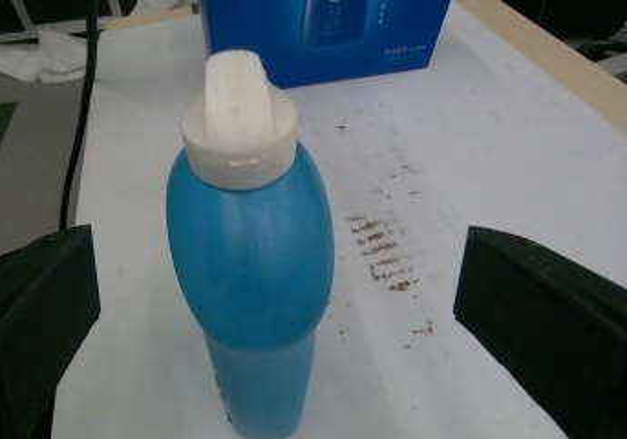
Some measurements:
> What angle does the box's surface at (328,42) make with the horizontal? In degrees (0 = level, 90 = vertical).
89°
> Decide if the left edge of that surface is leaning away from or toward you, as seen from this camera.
toward
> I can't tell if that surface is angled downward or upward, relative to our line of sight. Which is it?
down
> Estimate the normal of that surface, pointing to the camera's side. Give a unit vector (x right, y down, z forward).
x=0.27, y=0.76, z=-0.59
